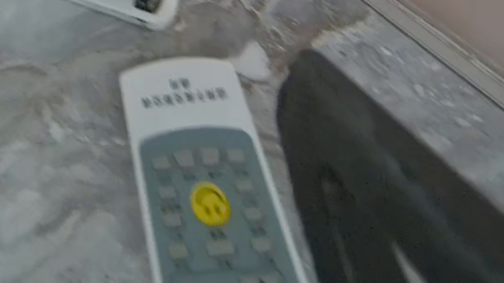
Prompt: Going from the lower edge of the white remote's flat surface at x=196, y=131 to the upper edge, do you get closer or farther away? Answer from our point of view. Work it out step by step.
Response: Normal (right, down, forward): [0.06, -0.45, -0.89]
Result: farther away

